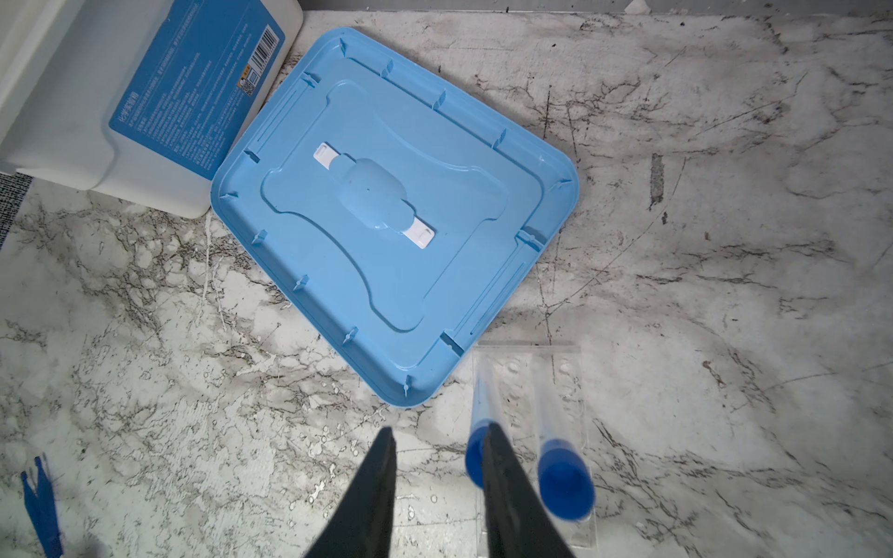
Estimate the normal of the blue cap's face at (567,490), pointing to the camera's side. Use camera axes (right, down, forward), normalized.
(-0.24, -0.15, -0.96)
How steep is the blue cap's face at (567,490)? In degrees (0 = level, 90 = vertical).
2°.
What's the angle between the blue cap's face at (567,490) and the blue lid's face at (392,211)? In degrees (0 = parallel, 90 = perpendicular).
2°.
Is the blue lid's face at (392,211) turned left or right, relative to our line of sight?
Left.
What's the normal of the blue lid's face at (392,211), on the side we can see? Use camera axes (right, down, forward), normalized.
(-0.22, -0.17, -0.96)
